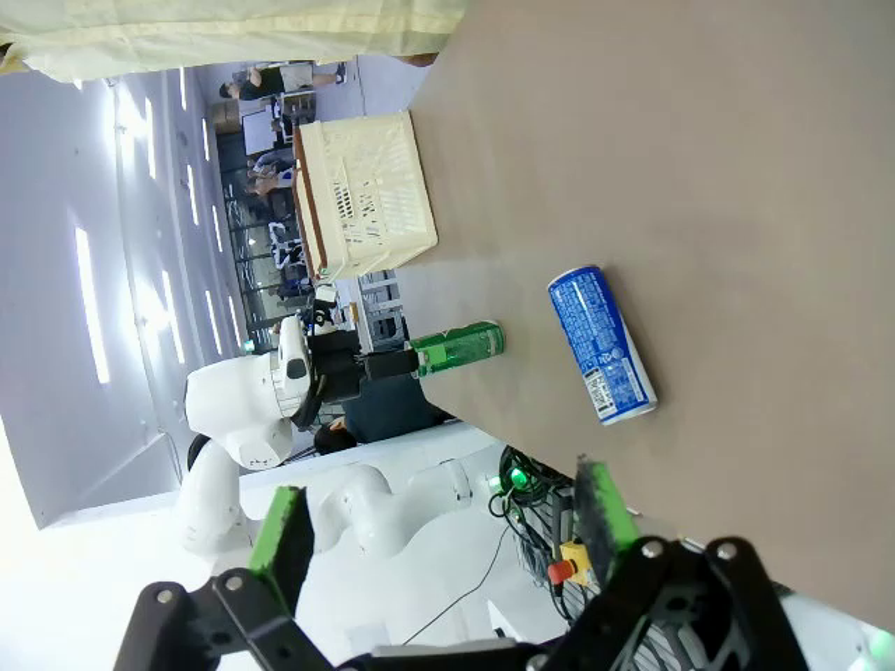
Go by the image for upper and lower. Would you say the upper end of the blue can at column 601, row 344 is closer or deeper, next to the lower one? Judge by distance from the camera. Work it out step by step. Ends: upper column 569, row 270; lower column 631, row 418
Axis, lower to upper (right, down, forward): x=-0.31, y=-0.90, z=0.31
Result: deeper
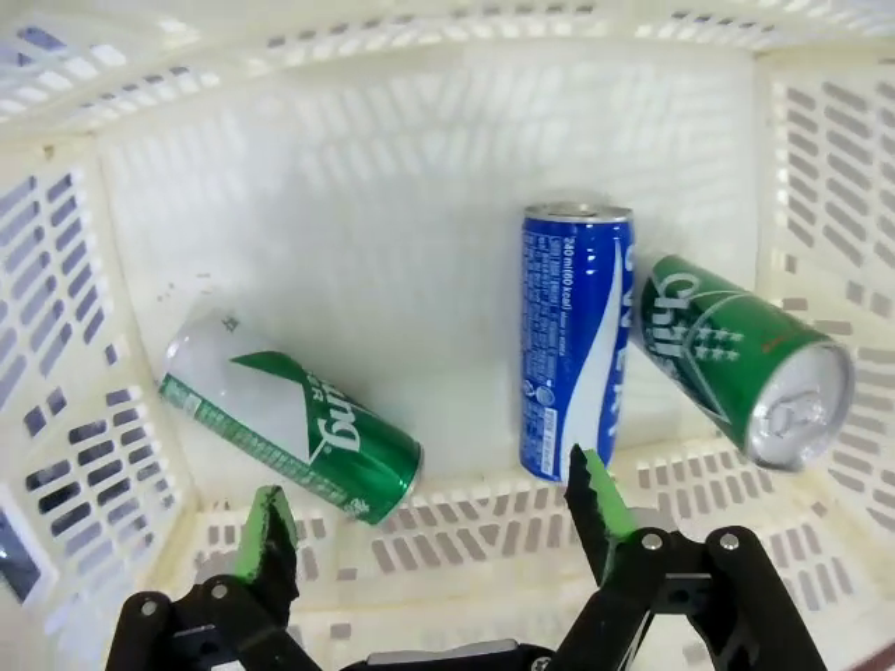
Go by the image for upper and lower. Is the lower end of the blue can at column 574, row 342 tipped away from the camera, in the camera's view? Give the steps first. Ends: lower column 559, row 481; upper column 582, row 203
Axis, upper to lower (right, down, forward): x=0.01, y=0.94, z=0.35
Result: yes
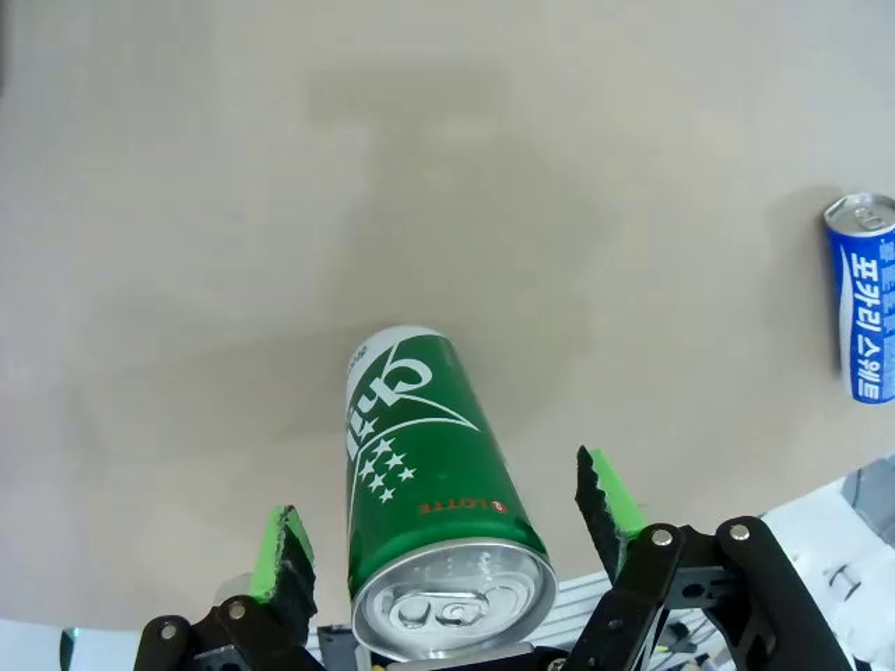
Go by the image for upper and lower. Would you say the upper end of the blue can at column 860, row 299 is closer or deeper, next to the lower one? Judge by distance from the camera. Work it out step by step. Ends: upper column 846, row 194; lower column 862, row 404
Axis, lower to upper (right, down, forward): x=-0.42, y=-0.85, z=-0.34
Result: closer
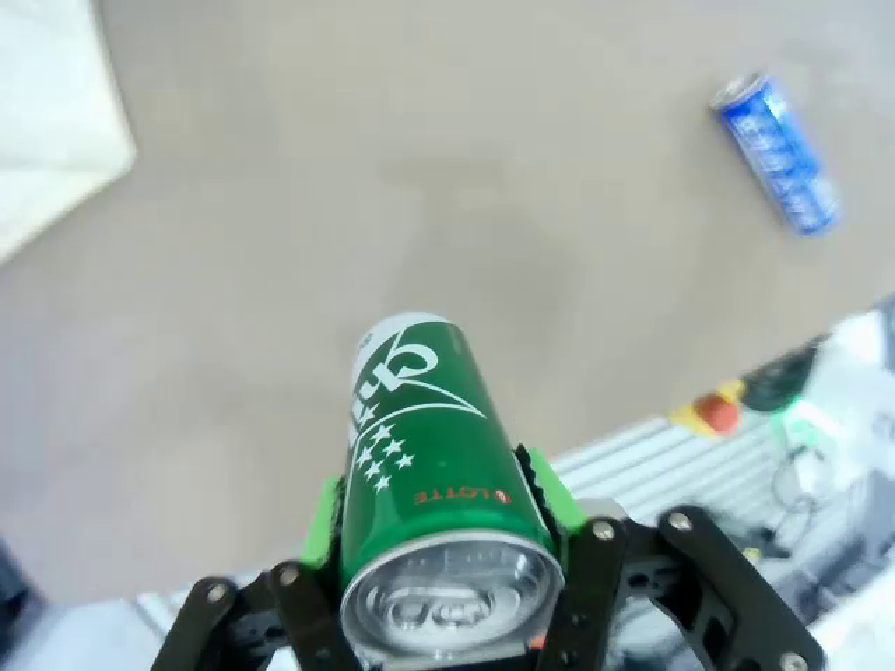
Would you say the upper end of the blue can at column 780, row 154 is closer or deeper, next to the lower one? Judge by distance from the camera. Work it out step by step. Ends: upper column 735, row 79; lower column 819, row 232
Axis, lower to upper (right, down, forward): x=-0.67, y=-0.69, z=-0.27
Result: closer
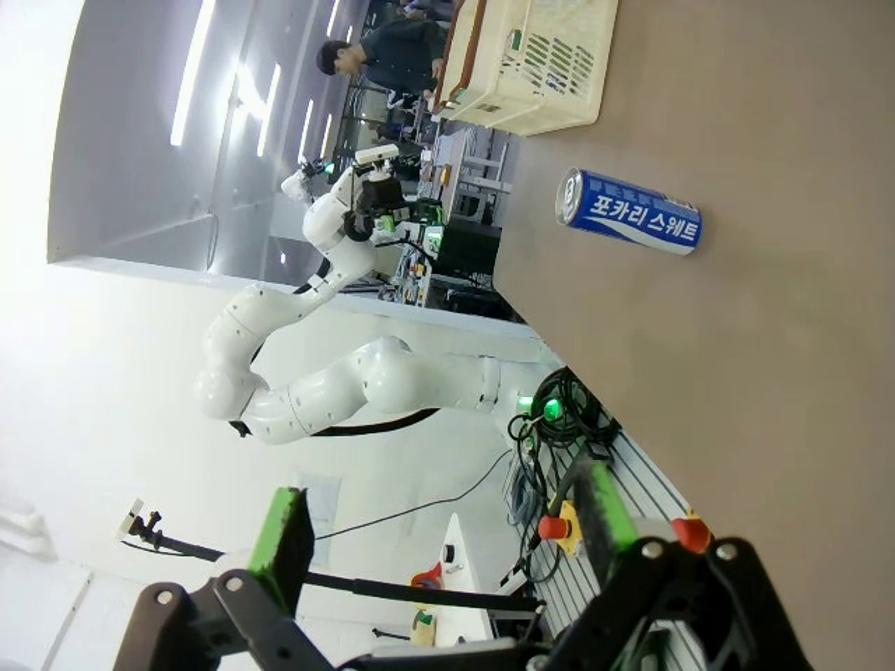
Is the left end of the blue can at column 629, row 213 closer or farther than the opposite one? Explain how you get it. Ends: left column 557, row 194; right column 701, row 234
Axis, right to left (right, down, forward): x=-0.98, y=-0.15, z=-0.15
Result: closer
